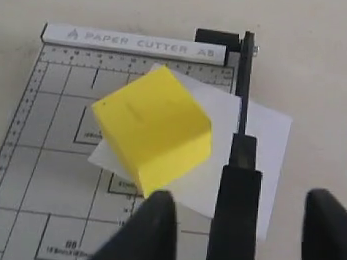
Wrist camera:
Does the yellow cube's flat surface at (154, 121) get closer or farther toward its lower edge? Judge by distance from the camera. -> closer
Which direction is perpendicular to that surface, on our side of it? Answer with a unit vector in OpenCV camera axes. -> [-0.07, -0.45, -0.89]
